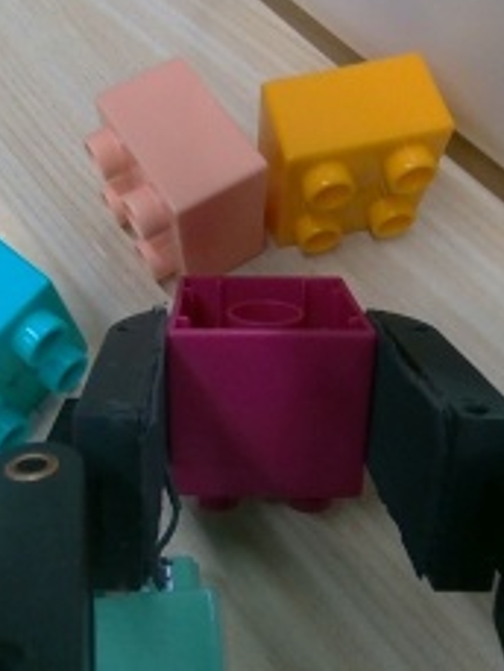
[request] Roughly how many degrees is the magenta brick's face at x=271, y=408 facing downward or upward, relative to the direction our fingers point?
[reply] upward by 6°
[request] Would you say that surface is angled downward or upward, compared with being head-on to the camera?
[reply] downward
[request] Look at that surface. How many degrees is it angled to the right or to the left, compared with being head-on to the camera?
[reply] to the right by 5°
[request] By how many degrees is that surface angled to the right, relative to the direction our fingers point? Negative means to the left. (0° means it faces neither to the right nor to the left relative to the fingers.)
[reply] 0
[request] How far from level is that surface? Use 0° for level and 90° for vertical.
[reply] 35°
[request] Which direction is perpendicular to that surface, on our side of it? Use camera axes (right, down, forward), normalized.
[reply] [0.06, 0.23, -0.97]
